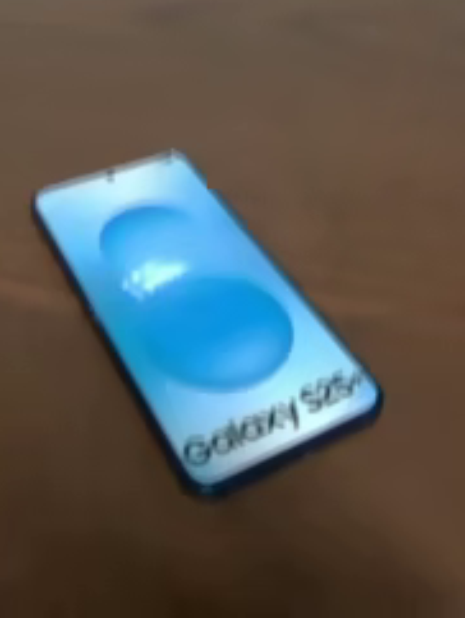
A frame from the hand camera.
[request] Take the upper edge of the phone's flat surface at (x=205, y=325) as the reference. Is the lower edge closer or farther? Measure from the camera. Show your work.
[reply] Normal (right, down, forward): [0.06, -0.68, -0.73]
Result: closer
